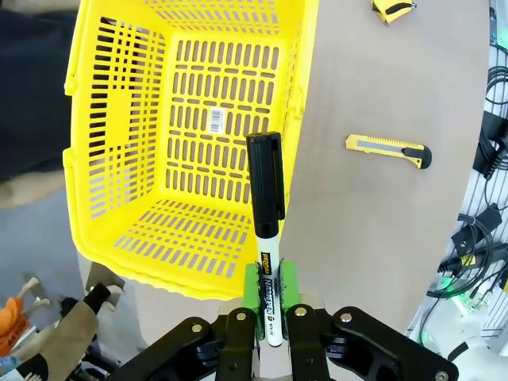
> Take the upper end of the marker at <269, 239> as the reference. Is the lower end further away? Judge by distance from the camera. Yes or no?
Yes
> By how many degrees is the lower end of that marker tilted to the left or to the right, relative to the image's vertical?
3° to the right
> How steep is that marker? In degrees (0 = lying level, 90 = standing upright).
0°
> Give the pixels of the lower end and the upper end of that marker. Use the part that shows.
<274, 346> and <263, 133>
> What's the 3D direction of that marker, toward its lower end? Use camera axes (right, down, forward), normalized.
(0.06, 0.96, 0.28)
